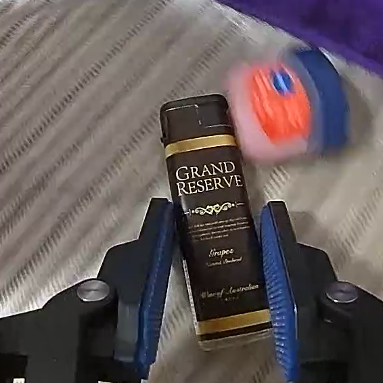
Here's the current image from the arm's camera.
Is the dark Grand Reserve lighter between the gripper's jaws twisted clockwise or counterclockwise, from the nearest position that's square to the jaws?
counterclockwise
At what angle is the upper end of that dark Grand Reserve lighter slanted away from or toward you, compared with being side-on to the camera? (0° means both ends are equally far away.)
12 degrees away from me
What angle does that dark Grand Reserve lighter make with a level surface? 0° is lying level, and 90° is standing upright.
1 degree
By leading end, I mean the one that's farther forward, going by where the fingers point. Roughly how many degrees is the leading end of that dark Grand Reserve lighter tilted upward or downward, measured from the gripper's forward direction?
48 degrees upward
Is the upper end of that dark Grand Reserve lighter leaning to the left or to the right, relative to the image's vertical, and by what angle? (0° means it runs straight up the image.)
13 degrees to the left
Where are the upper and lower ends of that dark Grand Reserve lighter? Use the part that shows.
(x=187, y=98) and (x=242, y=342)
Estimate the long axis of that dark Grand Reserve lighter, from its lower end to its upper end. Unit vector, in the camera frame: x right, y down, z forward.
x=-0.19, y=-0.94, z=0.27
